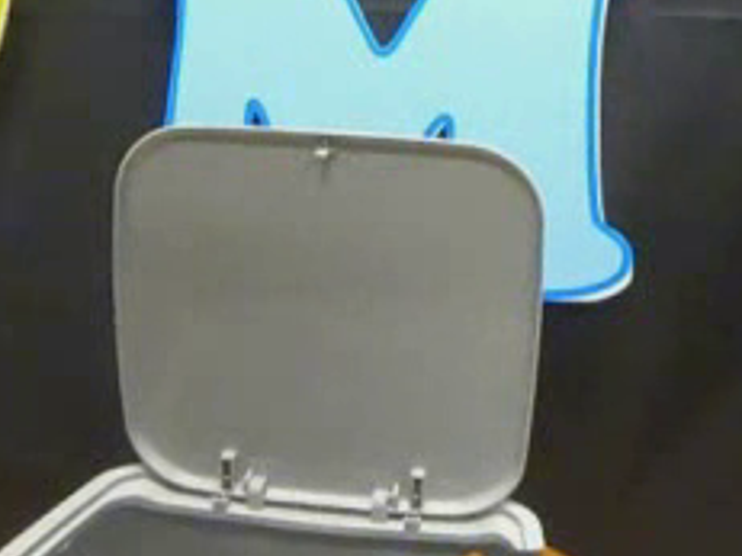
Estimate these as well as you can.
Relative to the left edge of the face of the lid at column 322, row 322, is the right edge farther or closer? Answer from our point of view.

closer

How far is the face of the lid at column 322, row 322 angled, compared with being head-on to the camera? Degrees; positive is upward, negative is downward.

-22

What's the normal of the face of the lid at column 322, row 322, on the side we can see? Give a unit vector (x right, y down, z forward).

(-0.15, 0.31, -0.94)

